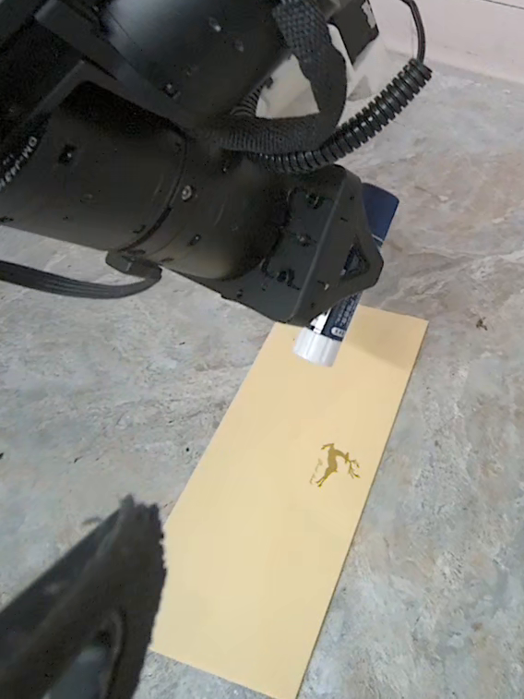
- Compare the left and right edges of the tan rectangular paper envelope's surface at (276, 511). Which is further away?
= The left edge.
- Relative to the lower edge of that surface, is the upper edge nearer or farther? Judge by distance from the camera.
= Farther.
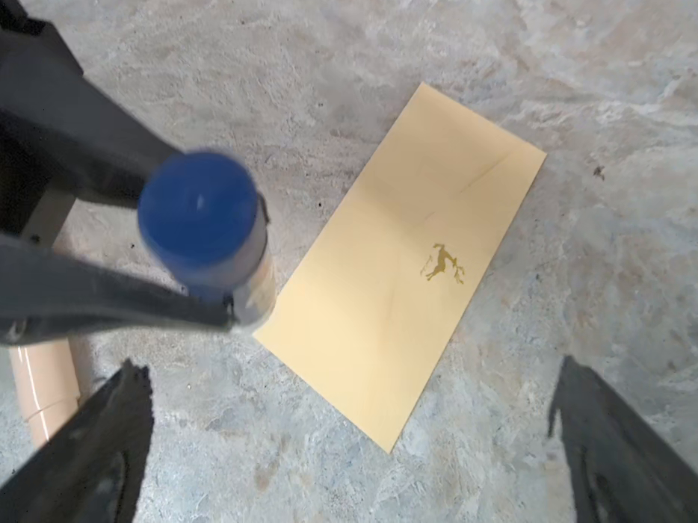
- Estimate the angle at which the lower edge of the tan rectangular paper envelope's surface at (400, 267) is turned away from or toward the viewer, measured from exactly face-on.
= 12 degrees toward the viewer.
